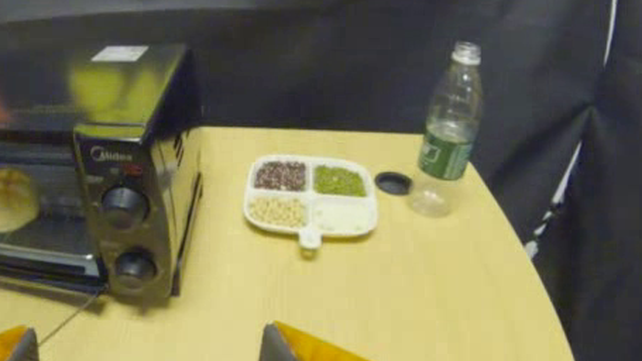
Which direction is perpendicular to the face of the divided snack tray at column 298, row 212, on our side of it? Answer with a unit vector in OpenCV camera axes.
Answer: (0.10, -0.79, -0.61)
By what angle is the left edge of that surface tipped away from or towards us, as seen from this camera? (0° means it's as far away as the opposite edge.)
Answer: 7° towards.
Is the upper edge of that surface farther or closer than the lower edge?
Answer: Farther.
